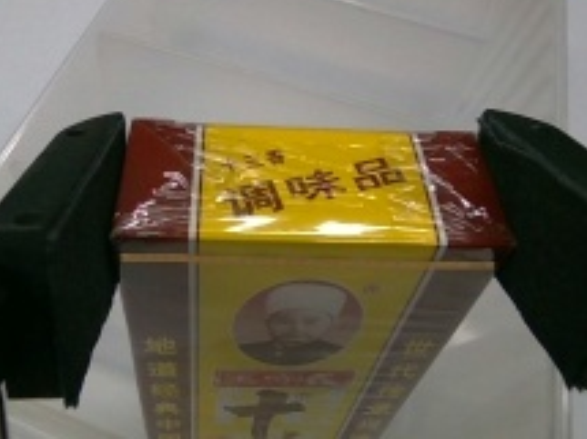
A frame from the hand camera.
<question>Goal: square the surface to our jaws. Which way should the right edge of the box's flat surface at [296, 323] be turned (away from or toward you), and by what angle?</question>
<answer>0 deg</answer>
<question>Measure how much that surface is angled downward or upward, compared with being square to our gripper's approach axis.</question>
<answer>Down by 24 deg</answer>
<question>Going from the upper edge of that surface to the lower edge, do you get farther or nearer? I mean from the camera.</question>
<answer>Farther</answer>
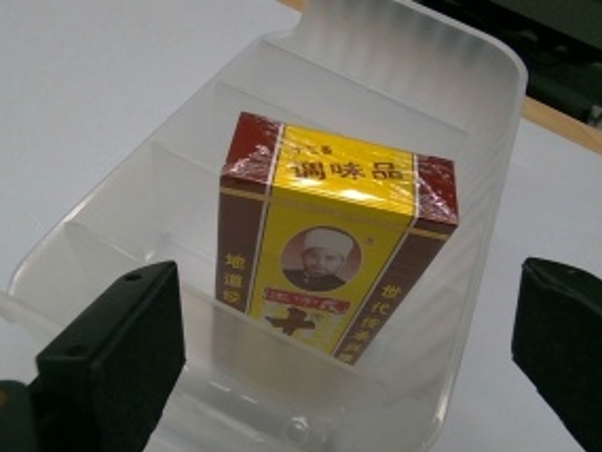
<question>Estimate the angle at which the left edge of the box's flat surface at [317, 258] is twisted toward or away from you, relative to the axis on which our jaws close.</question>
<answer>Away by 7 deg</answer>
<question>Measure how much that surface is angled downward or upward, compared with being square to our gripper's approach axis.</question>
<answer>Down by 37 deg</answer>
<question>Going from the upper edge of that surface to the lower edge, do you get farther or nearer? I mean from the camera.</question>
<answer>Farther</answer>
